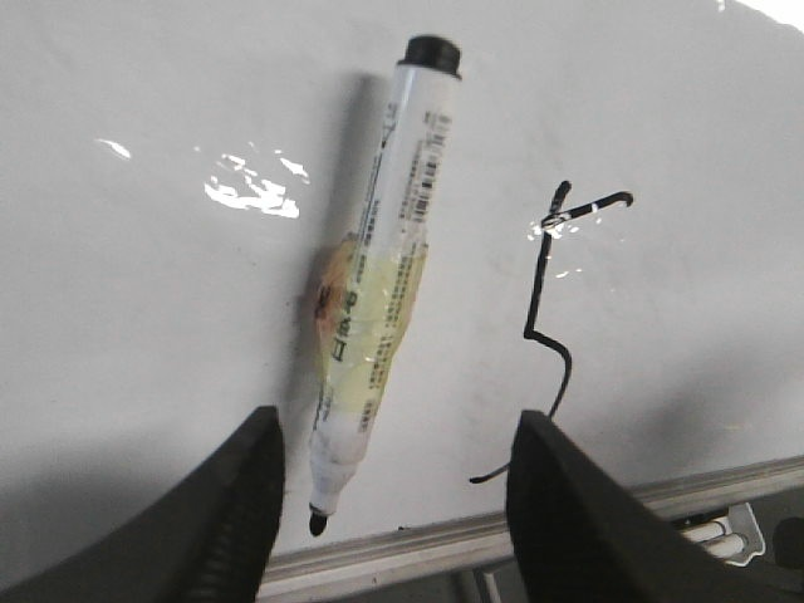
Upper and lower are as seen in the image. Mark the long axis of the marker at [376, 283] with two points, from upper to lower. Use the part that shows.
[434, 36] and [317, 535]
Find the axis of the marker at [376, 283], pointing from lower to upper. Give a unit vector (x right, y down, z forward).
[0.23, -0.94, -0.24]
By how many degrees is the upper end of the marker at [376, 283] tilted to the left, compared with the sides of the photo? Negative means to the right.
-13
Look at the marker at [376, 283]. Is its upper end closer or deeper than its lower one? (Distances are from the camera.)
Closer
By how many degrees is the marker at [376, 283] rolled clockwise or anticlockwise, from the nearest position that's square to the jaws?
11 deg clockwise
